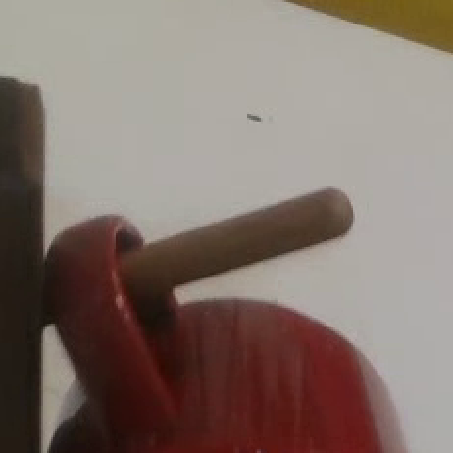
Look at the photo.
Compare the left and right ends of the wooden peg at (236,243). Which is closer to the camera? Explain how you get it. Ends: right (351,206); left (121,279)
Axis, left to right (right, down, forward): (0.90, -0.29, -0.32)
Result: The right end
